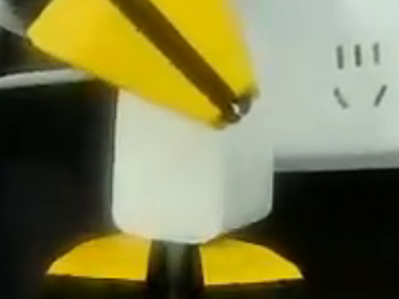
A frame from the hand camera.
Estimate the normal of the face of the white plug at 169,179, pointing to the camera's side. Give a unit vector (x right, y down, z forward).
[-0.26, -0.14, -0.96]
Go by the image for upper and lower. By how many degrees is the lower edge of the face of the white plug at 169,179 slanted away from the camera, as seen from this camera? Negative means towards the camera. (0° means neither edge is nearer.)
-5
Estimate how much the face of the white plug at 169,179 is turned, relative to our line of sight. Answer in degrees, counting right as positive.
-19
